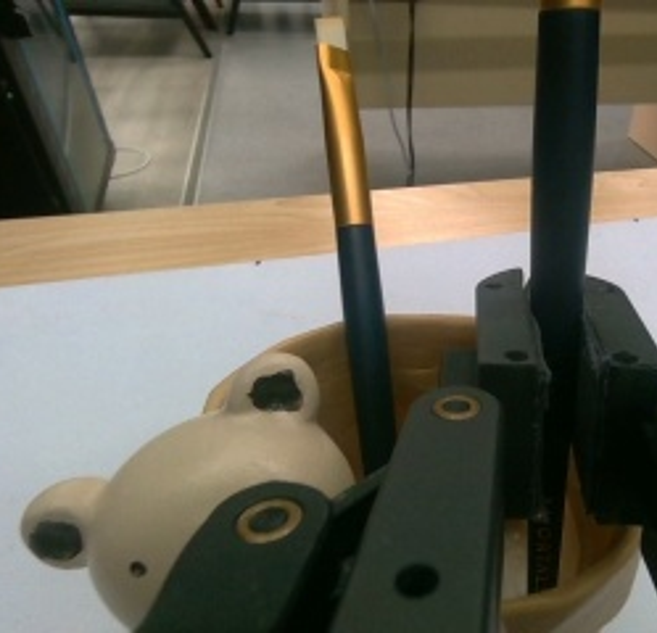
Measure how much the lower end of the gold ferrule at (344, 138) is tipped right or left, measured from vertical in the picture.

7° right

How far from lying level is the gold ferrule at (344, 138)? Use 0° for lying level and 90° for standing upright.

49°

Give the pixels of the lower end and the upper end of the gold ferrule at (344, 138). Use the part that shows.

(355, 224) and (332, 45)

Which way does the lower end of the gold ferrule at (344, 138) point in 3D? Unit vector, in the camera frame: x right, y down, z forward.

(0.13, 0.99, -0.04)

